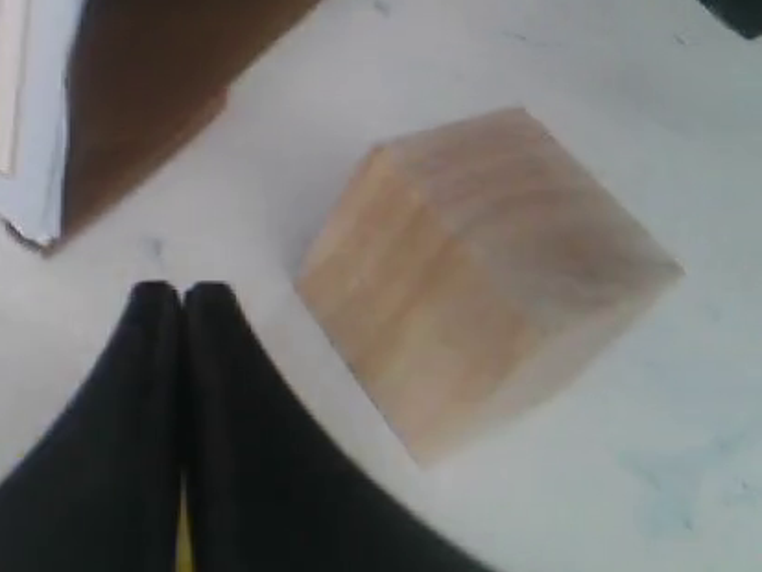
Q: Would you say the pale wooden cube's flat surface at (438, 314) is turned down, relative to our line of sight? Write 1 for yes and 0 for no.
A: 1
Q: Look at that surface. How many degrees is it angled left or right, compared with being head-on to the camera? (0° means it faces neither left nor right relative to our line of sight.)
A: Left by 45°
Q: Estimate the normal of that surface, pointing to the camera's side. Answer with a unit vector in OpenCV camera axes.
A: (-0.70, 0.32, -0.64)
